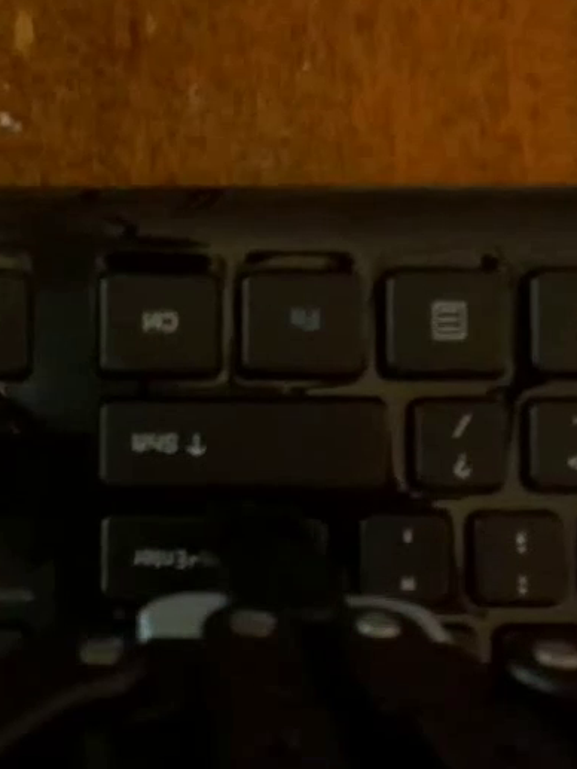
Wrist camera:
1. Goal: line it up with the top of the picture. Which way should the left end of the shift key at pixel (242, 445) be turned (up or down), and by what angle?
turn it 2 degrees up
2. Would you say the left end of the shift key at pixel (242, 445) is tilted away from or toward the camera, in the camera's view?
toward
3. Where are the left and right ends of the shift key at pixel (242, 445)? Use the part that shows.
(100, 450) and (391, 439)
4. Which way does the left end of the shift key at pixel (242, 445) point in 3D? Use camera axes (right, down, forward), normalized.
(-0.98, 0.03, -0.20)
